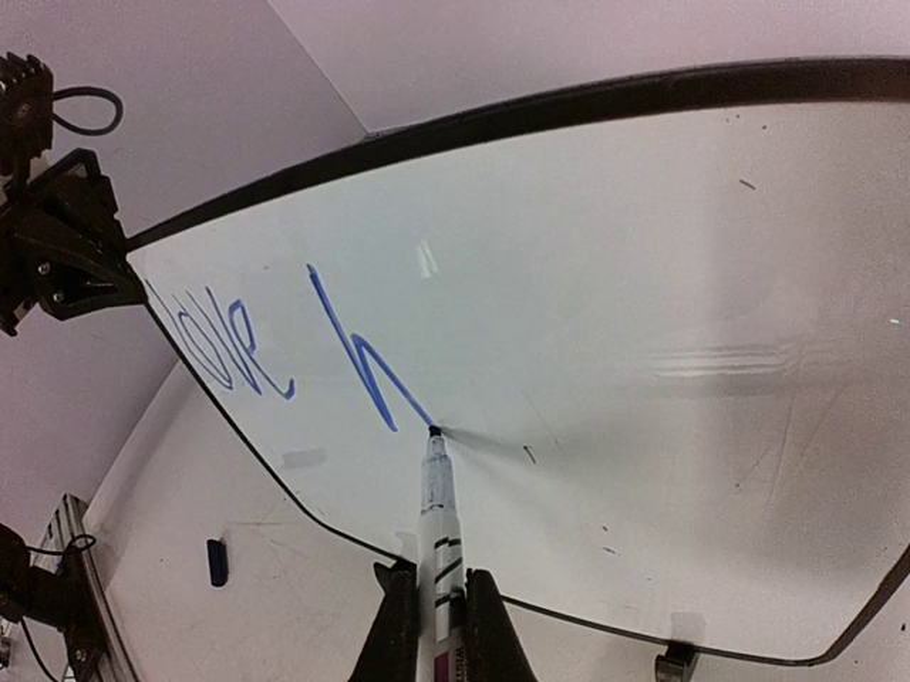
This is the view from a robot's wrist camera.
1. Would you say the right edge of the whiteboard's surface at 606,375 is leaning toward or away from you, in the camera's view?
Toward.
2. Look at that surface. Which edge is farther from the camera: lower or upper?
Lower.
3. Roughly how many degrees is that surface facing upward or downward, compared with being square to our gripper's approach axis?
20 deg down.
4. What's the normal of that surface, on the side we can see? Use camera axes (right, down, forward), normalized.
[-0.46, 0.64, -0.62]
